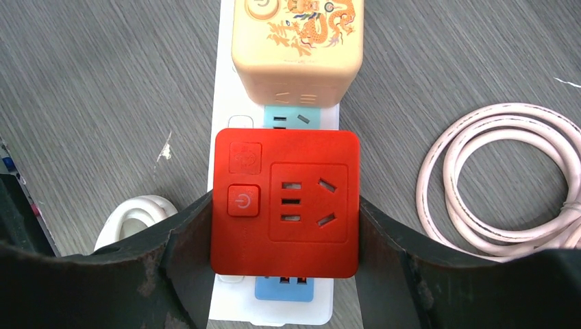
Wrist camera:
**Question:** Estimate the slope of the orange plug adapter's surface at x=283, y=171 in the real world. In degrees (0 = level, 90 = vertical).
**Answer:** 1°.

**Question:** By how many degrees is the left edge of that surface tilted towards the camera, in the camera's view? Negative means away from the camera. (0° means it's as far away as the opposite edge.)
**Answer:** -2

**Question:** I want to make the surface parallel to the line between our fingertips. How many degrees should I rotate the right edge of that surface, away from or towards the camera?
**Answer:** 0°.

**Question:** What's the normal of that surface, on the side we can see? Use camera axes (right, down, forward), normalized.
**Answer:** x=-0.01, y=-0.07, z=-1.00

